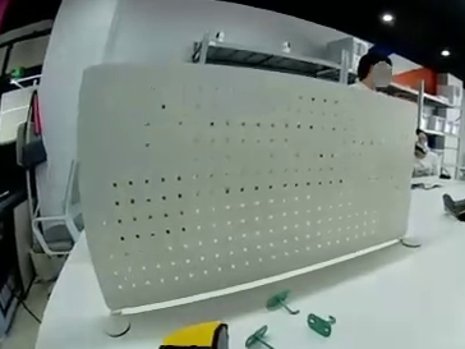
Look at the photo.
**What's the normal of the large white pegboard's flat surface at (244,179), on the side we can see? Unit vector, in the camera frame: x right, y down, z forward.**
x=0.29, y=0.13, z=-0.95

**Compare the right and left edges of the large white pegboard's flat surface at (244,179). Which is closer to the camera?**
the left edge

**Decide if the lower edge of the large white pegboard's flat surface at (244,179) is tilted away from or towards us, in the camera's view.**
away from us

